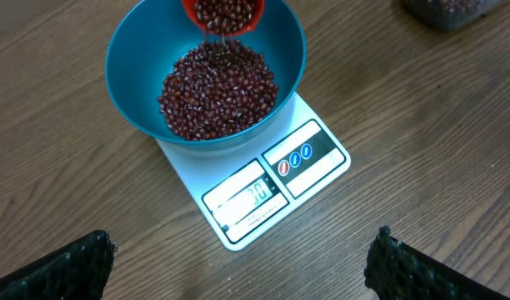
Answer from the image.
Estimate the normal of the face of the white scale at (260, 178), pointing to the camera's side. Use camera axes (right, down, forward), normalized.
x=0.01, y=-0.25, z=-0.97
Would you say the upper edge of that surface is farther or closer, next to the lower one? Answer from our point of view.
Farther
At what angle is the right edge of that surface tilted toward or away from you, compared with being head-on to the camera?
Away by 2°
